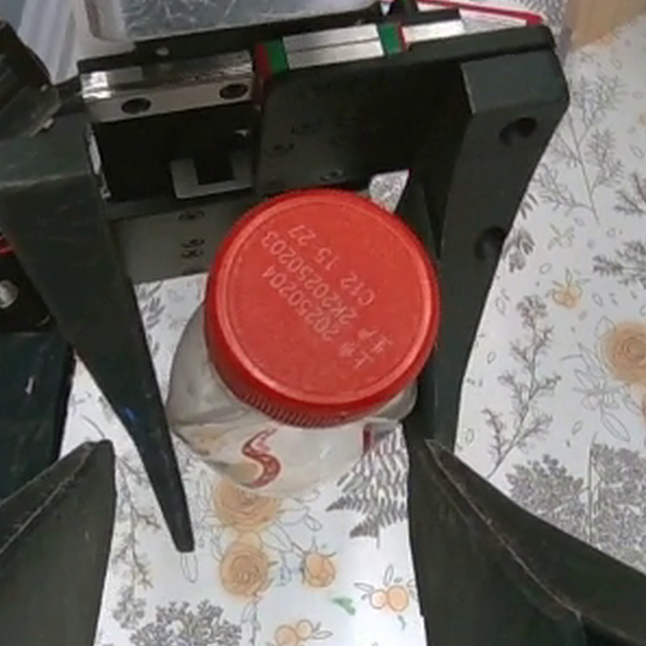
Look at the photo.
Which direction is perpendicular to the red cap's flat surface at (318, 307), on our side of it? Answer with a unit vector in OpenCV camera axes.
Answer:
x=0.10, y=-0.23, z=-0.97
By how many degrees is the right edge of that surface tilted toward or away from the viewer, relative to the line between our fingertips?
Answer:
Away by 3°
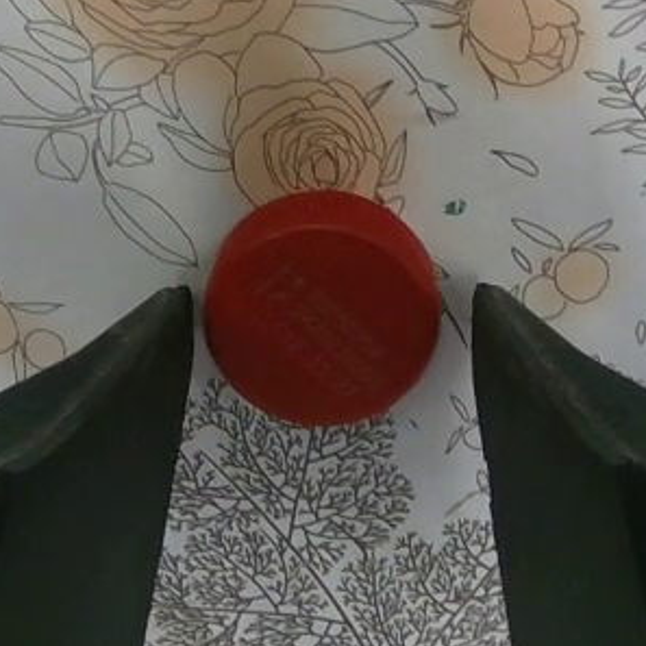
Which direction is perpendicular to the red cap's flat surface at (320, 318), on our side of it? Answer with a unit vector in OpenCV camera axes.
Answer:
x=-0.03, y=0.47, z=-0.88
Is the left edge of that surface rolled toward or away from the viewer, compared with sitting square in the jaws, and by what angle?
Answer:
Away by 1°
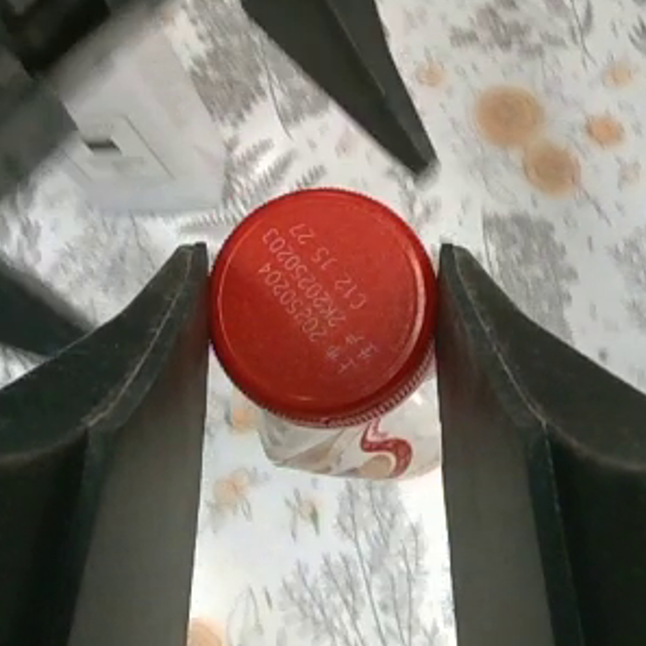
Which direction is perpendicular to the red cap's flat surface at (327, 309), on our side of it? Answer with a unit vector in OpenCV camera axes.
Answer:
x=-0.11, y=-0.19, z=-0.98
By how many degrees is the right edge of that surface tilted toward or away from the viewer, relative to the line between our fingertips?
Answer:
Toward by 5°
